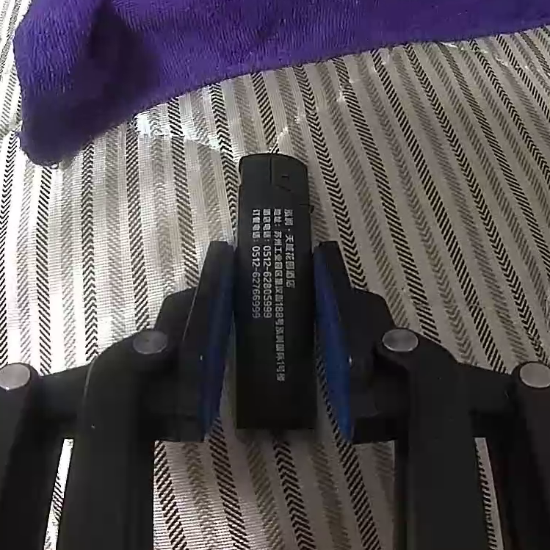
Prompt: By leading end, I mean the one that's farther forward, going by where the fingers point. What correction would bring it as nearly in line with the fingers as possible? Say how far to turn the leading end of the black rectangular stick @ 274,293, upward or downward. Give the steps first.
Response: Ends: upper 270,152; lower 278,432
Axis, lower to upper (right, down, forward): [-0.03, -0.97, 0.24]
Fingers: [-0.02, -0.53, 0.85]
Result: turn it 44° downward

